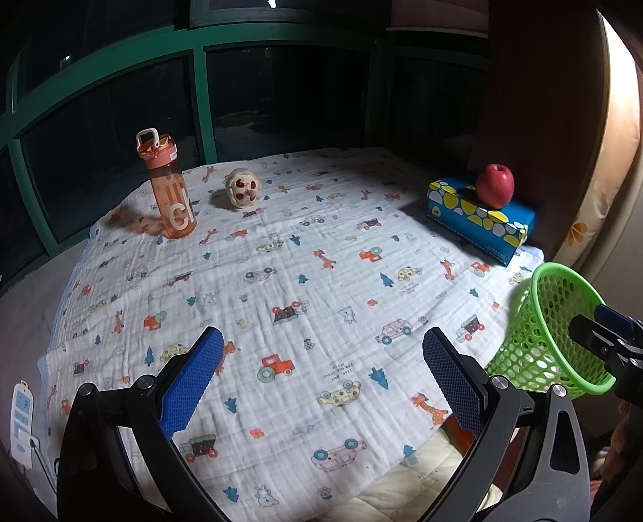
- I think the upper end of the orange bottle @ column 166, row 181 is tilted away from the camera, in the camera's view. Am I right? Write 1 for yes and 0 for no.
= 0
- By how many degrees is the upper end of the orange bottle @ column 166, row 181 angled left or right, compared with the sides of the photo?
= 17 degrees left
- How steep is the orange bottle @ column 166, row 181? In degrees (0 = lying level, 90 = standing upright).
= 89 degrees
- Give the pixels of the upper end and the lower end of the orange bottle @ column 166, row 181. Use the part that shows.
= column 152, row 126 and column 185, row 236
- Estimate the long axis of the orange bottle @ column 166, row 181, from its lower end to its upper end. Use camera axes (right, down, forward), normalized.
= (-0.03, -0.75, -0.66)
